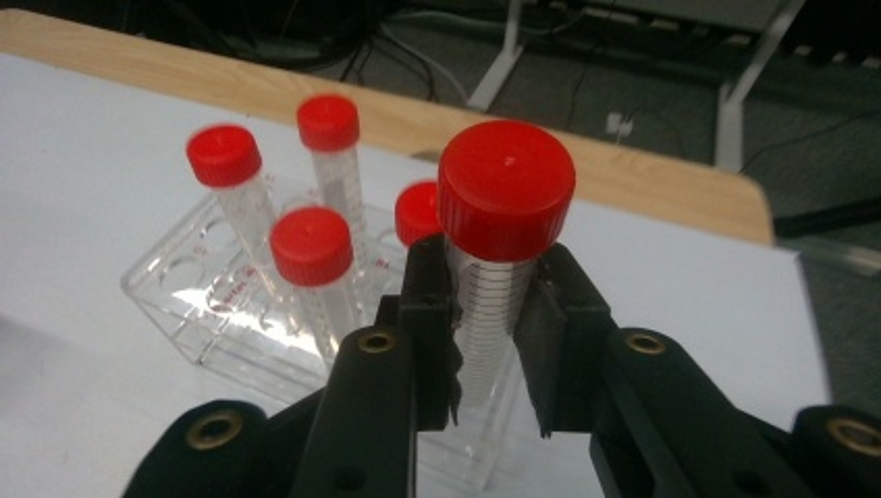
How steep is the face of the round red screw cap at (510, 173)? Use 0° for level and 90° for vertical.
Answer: 7°
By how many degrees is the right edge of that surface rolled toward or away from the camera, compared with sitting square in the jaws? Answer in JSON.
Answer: {"direction": "away", "degrees": 1}
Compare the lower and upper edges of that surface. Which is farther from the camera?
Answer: Upper
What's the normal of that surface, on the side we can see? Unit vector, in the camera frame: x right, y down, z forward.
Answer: [0.03, -0.53, -0.85]
